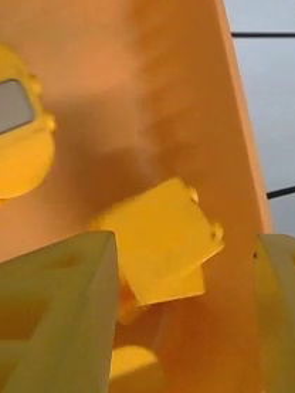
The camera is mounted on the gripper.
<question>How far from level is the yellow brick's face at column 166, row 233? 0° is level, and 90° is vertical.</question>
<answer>21 degrees</answer>
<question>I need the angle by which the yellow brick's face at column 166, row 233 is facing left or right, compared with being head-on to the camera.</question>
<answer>16 degrees right</answer>
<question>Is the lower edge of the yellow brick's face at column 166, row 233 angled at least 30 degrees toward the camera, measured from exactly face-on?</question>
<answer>No</answer>
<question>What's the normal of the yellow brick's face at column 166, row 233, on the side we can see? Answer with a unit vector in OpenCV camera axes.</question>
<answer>x=0.23, y=-0.35, z=-0.91</answer>
